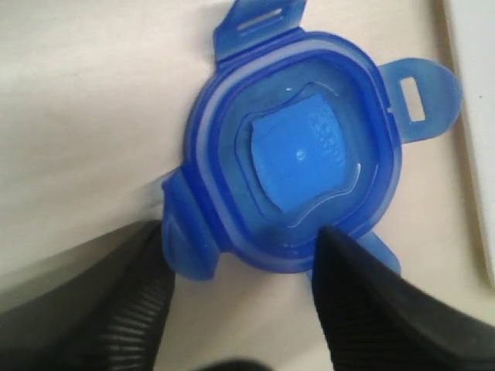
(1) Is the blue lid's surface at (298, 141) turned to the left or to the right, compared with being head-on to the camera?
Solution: right
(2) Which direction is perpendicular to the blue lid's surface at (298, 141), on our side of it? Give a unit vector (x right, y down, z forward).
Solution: (0.40, 0.17, -0.90)
